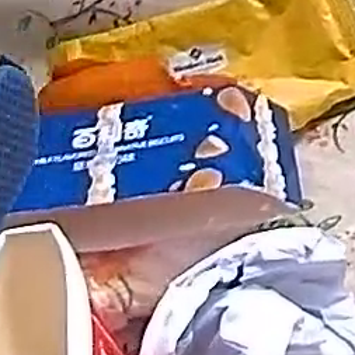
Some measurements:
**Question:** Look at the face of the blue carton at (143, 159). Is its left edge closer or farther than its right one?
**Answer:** farther

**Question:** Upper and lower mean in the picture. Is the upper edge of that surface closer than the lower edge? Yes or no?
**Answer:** no

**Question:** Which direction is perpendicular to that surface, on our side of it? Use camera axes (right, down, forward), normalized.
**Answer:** x=-0.27, y=-0.73, z=-0.62

